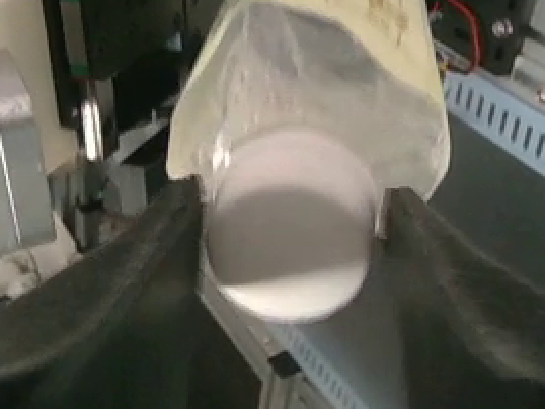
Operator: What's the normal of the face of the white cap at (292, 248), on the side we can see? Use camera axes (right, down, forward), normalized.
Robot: [-0.11, 0.43, -0.90]
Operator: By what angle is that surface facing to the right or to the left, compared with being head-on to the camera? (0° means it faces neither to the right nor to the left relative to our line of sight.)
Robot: 6 degrees left
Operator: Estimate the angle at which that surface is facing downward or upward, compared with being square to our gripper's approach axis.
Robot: 32 degrees up
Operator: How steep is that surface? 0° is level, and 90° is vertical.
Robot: 51 degrees
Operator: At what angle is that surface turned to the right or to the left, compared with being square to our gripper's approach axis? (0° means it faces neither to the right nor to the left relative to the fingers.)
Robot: 5 degrees left
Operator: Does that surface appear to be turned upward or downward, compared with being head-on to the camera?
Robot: Down
